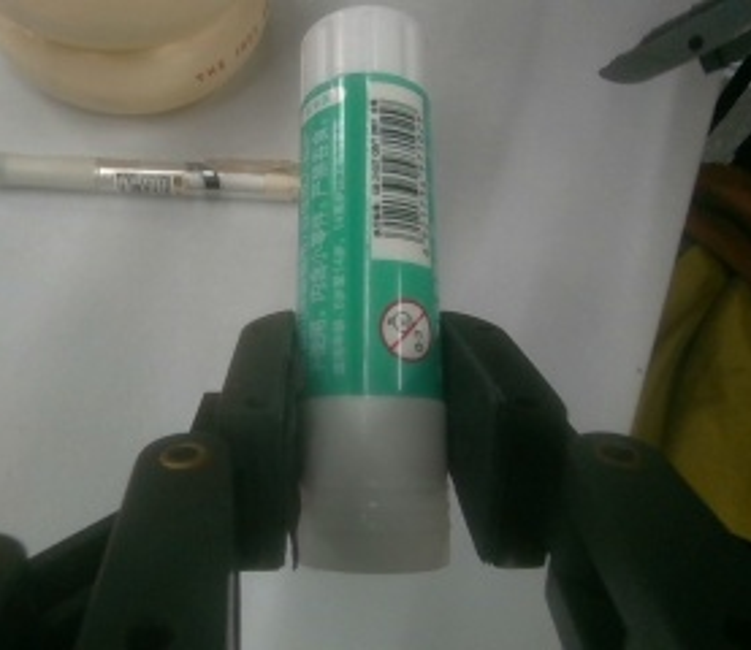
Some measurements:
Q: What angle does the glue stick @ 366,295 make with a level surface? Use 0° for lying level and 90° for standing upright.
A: 4°
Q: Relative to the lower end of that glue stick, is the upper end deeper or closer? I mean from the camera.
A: deeper
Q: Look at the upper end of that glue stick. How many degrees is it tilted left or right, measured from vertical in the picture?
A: left by 1°
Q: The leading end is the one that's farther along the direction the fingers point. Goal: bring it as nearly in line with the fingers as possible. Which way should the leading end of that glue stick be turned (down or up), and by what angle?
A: turn it down by 60°
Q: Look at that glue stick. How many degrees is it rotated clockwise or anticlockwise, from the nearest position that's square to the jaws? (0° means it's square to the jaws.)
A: 0°
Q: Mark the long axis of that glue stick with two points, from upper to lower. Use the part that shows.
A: 359,6 and 371,572
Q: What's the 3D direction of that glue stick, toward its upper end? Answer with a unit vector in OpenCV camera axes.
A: x=-0.02, y=-0.98, z=0.21
